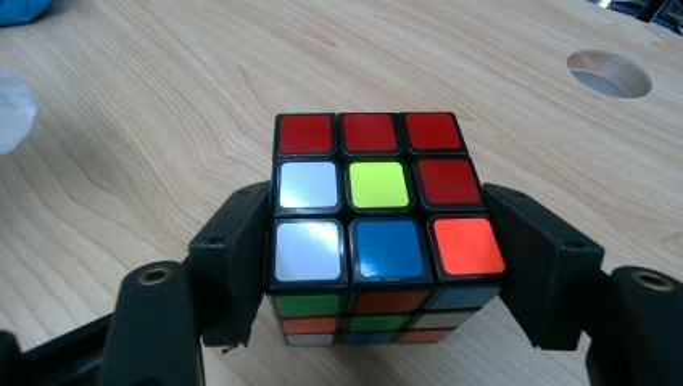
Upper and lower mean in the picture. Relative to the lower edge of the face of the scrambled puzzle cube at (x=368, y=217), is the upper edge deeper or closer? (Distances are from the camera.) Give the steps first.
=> Normal (right, down, forward): [0.03, -0.56, -0.83]
Result: Deeper
